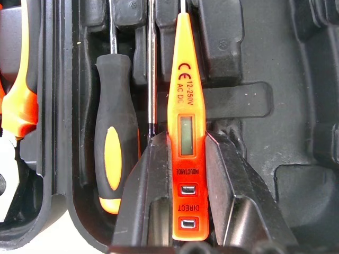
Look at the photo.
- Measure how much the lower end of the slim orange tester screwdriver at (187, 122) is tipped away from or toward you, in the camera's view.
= 4 degrees toward me
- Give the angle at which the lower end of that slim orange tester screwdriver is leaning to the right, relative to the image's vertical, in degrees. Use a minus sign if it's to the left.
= 2
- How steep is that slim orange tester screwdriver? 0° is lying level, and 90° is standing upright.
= 3 degrees
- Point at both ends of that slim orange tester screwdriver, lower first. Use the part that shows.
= (190, 241) and (183, 0)
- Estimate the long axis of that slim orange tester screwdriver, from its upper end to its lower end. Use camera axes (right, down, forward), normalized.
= (0.03, 1.00, -0.04)
